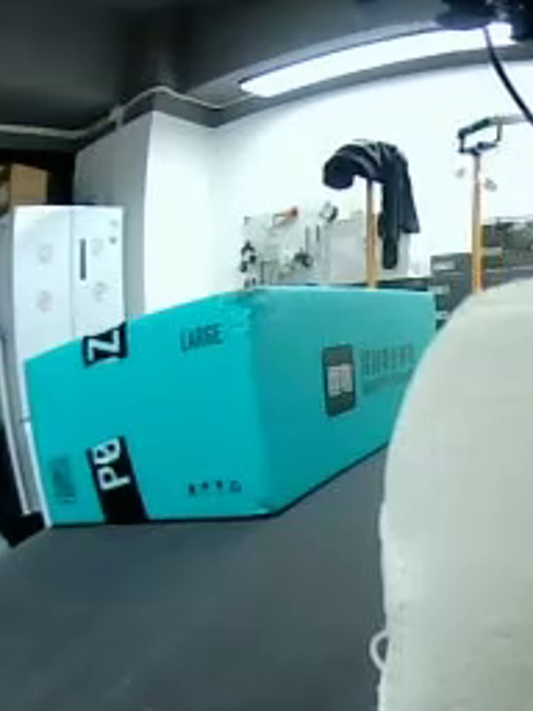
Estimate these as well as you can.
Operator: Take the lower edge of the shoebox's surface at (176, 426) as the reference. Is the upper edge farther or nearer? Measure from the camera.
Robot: nearer
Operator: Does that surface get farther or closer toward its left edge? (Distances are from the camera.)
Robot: farther
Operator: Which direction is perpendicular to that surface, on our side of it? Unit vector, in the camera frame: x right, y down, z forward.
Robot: (-0.53, 0.10, -0.85)
